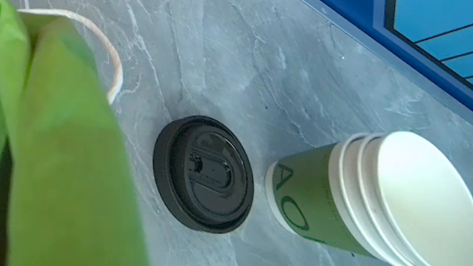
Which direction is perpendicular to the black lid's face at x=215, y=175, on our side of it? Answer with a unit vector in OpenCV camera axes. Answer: [0.57, -0.12, -0.82]
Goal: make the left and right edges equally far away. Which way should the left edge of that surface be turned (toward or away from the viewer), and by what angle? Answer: turn it away from the viewer by 32°
